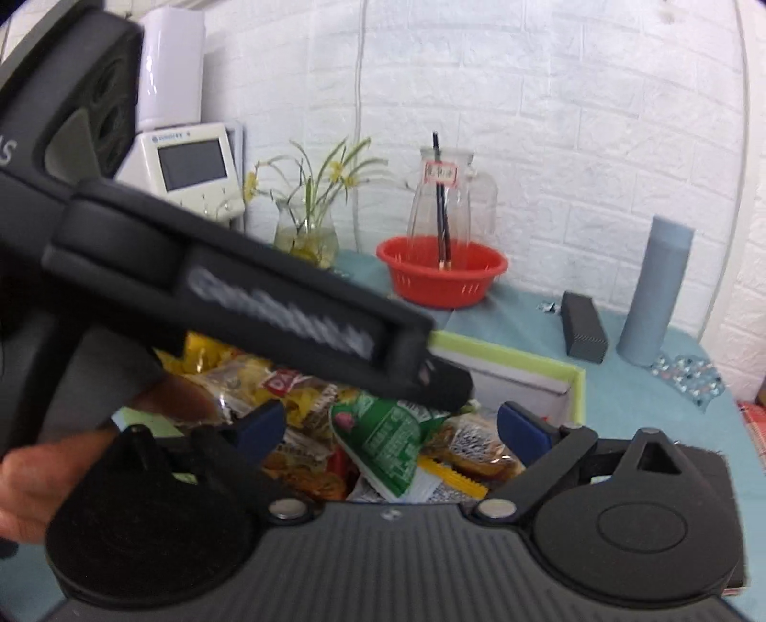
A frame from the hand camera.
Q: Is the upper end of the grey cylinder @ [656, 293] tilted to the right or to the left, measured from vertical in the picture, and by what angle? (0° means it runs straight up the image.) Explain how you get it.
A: Ends: upper [674, 221]; lower [633, 364]
Result: 16 deg to the right
